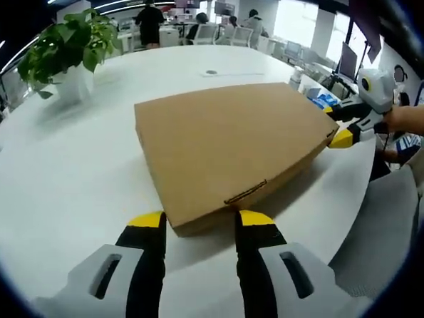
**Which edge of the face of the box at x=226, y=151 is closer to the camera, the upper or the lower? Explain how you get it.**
Normal (right, down, forward): [0.11, -0.59, -0.80]
Result: The lower edge.

